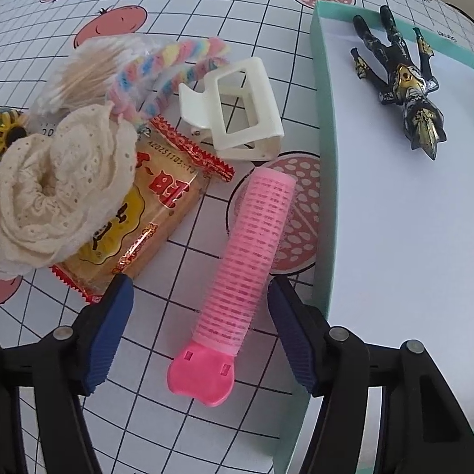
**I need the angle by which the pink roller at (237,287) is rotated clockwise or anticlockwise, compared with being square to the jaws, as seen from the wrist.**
25° clockwise

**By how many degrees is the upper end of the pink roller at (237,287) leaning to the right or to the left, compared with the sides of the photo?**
22° to the right

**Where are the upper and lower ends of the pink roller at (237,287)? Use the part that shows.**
(278,171) and (188,398)

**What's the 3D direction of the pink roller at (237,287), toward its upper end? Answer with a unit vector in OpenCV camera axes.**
[0.35, -0.92, 0.17]

